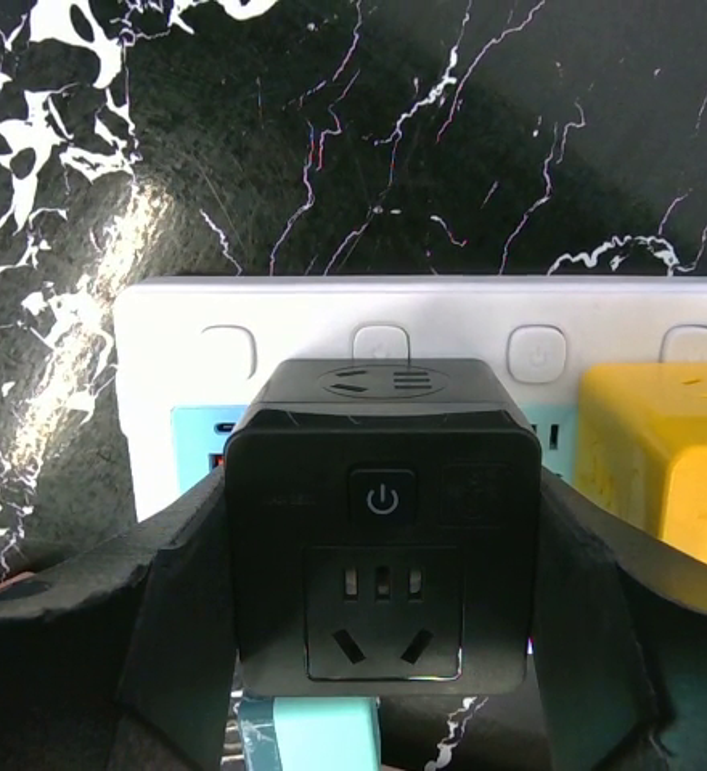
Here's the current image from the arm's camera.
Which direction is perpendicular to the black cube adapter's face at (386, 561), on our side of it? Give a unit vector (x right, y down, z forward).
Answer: [-0.03, 0.17, -0.98]
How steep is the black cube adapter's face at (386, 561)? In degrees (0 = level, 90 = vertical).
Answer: 5 degrees
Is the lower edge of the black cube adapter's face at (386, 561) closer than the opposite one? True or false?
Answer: false
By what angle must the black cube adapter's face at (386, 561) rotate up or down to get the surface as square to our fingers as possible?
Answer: turn it down by 39 degrees
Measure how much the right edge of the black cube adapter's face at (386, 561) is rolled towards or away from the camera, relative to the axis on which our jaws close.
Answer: away from the camera by 2 degrees
